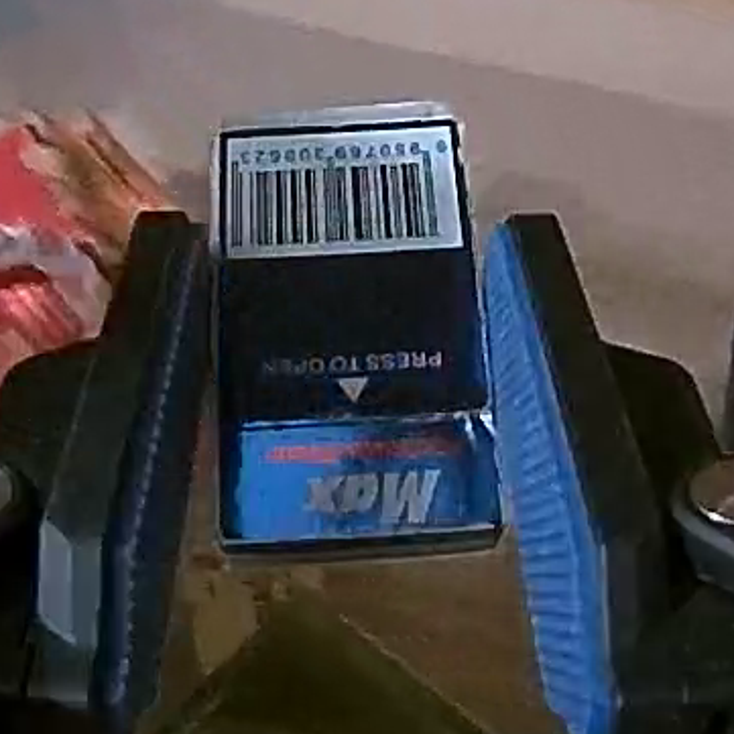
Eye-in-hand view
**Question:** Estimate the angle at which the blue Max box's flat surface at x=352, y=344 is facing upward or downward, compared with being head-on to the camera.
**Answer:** 20° up

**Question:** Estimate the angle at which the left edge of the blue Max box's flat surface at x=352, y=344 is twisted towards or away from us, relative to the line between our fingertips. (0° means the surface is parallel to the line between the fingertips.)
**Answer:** 3° away

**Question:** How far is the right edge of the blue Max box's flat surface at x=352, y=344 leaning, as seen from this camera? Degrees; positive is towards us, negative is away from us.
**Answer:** 2

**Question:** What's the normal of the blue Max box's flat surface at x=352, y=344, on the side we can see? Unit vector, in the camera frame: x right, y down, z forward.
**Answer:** (-0.02, -0.33, -0.94)

